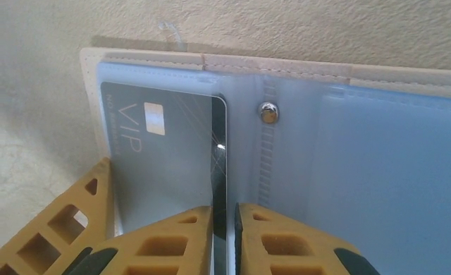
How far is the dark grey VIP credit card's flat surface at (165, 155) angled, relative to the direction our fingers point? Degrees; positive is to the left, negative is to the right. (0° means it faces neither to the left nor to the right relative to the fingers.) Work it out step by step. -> Normal (right, down, forward): x=-0.47, y=0.38, z=-0.80
Fingers: x=0.01, y=-0.51, z=0.86
Result: 28
